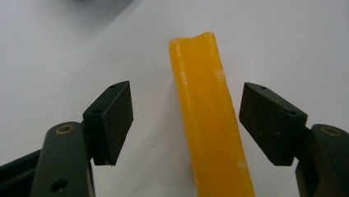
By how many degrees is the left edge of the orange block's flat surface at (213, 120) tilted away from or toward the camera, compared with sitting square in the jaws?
4° away from the camera
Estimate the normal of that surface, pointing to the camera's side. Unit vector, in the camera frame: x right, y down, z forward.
(-0.07, -0.15, -0.99)
